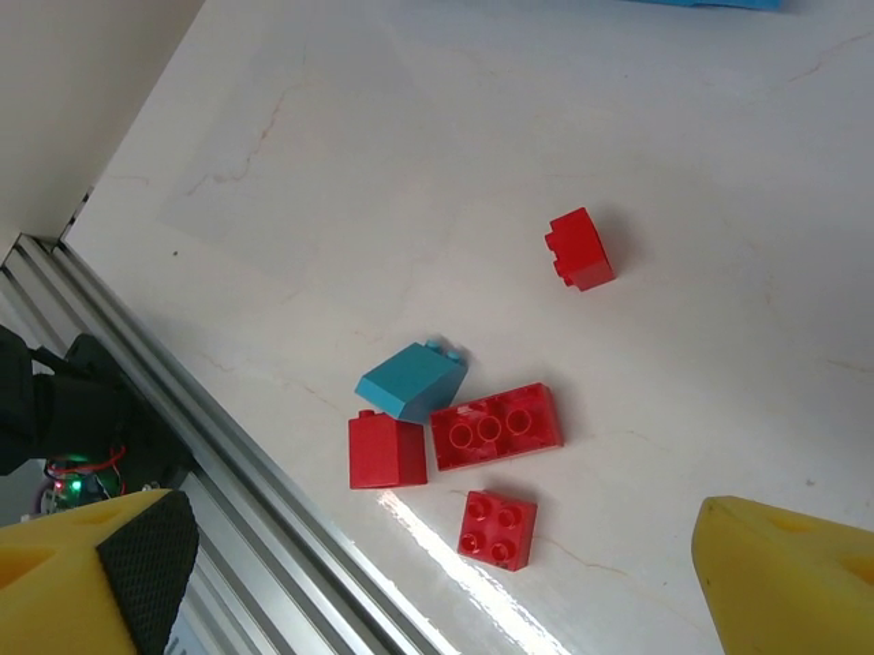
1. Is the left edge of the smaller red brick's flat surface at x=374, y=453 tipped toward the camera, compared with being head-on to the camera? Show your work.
Normal (right, down, forward): x=-0.45, y=-0.21, z=-0.87
Result: Nope
